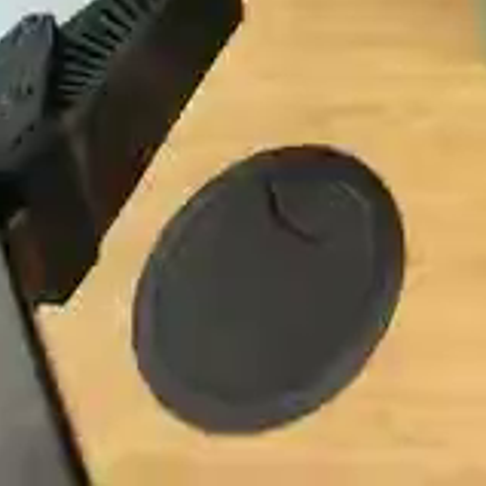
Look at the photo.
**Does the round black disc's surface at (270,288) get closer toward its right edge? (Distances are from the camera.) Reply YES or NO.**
YES

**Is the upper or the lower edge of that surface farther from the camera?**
The upper edge

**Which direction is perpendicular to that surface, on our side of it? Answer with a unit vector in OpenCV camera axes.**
(-0.25, -0.44, -0.86)

